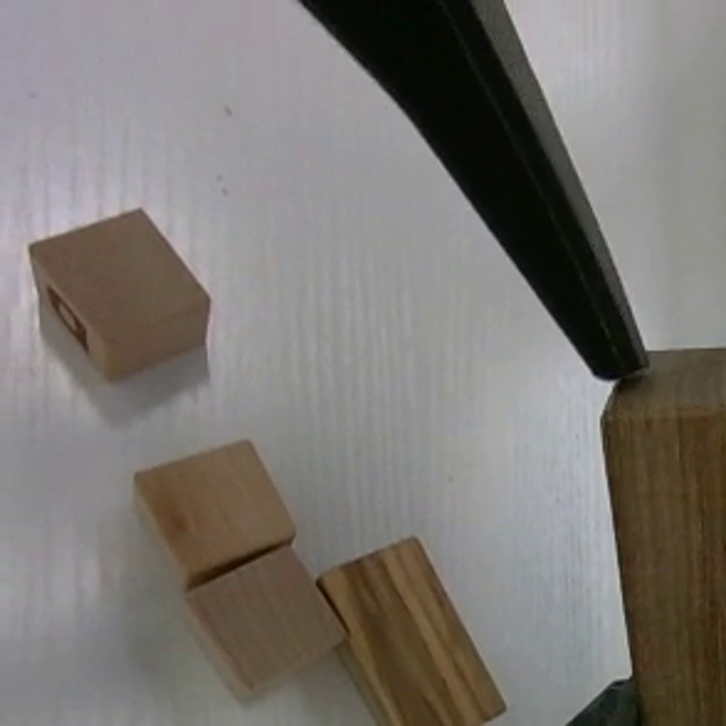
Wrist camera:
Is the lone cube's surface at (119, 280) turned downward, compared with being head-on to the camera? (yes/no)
no
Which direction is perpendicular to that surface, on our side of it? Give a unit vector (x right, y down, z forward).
[0.16, -0.31, -0.94]
